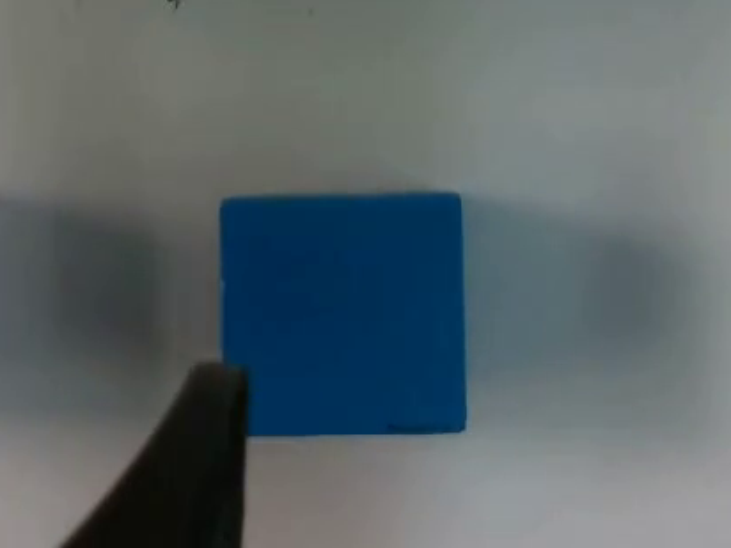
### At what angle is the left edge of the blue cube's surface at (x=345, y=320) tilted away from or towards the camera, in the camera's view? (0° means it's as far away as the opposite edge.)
0°.

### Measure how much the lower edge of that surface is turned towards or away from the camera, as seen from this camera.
Away by 5°.

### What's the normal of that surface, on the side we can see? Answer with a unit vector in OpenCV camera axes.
(0.02, 0.05, -1.00)

